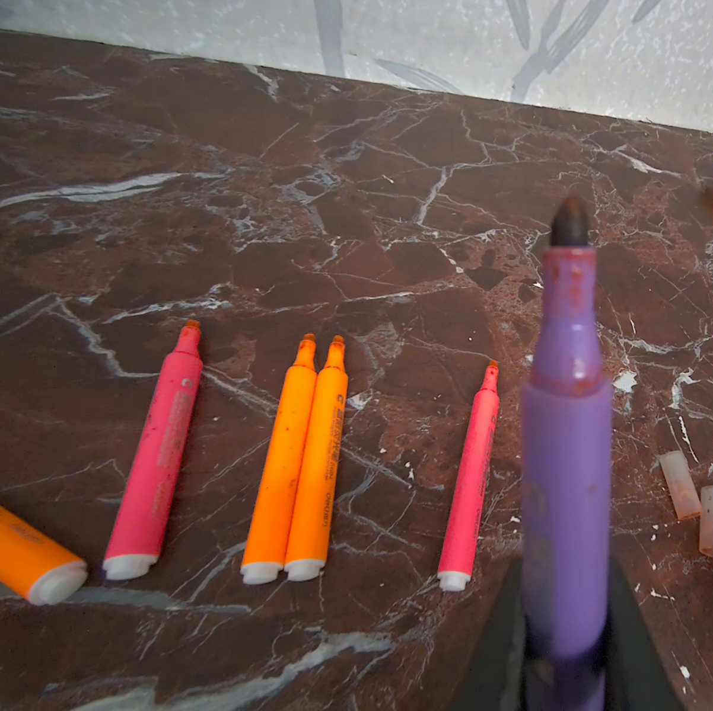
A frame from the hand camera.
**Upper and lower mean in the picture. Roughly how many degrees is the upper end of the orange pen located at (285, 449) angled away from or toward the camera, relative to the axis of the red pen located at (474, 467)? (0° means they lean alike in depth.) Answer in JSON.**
{"direction": "away", "degrees": 6}

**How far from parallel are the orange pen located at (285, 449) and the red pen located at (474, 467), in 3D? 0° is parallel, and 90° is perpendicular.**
14°.

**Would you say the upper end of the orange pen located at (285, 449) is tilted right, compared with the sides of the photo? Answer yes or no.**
Yes.

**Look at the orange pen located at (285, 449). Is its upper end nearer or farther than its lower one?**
Farther.

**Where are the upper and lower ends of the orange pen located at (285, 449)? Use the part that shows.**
(308, 333) and (259, 584)

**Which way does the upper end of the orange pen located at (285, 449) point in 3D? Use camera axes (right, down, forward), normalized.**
x=0.09, y=-0.81, z=0.57

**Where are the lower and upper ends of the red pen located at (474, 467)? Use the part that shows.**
(451, 591) and (494, 360)

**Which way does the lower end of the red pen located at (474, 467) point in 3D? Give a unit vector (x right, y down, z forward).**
x=-0.33, y=0.80, z=-0.51

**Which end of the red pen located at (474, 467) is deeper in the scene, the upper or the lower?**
Upper.

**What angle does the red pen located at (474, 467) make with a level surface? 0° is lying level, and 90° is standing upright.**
0°.

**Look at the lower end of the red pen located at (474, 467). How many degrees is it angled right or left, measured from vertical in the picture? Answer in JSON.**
{"direction": "left", "degrees": 11}

